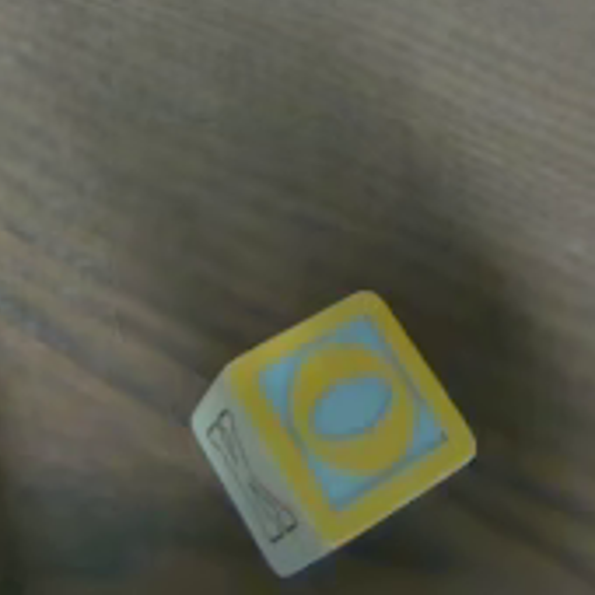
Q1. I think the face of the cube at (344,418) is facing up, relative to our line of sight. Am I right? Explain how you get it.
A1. Normal (right, down, forward): [0.25, -0.29, -0.92]
Result: yes

